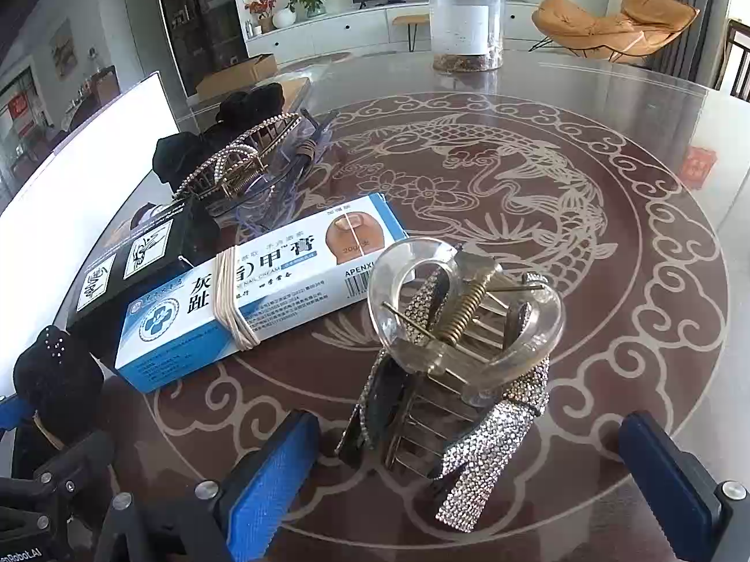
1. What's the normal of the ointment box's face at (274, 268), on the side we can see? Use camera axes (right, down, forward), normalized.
[-0.21, -0.70, -0.69]
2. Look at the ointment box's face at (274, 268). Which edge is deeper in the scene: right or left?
the left edge
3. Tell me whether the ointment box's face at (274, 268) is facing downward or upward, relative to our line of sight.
upward
